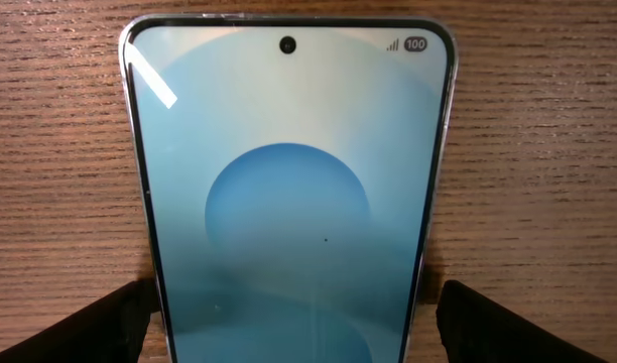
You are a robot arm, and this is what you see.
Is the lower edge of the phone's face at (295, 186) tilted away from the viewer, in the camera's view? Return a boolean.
True
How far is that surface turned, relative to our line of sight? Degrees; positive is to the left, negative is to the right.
-2
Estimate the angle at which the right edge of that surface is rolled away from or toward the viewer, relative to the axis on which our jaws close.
2 deg away from the viewer.
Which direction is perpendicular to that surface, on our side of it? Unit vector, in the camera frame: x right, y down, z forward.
x=0.07, y=0.34, z=-0.94
